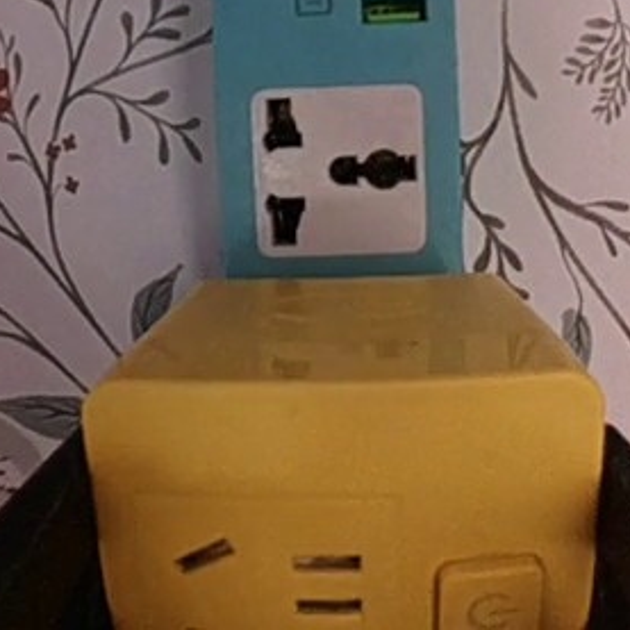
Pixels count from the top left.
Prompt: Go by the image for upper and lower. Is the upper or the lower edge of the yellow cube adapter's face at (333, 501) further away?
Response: Lower

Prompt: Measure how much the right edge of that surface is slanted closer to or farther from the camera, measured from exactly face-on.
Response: Closer by 3°

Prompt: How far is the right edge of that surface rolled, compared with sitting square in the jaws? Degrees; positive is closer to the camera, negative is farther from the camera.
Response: 2

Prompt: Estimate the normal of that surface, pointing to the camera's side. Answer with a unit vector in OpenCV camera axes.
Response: [-0.07, 0.28, -0.96]

